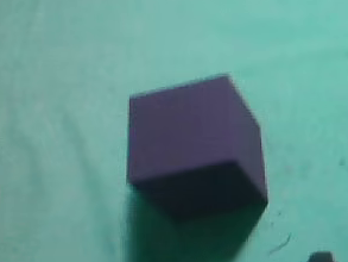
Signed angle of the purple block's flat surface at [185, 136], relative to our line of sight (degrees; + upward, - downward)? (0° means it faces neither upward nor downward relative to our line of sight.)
36
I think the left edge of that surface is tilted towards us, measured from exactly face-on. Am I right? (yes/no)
No
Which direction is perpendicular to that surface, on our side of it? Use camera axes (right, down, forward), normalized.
x=-0.40, y=-0.55, z=-0.73
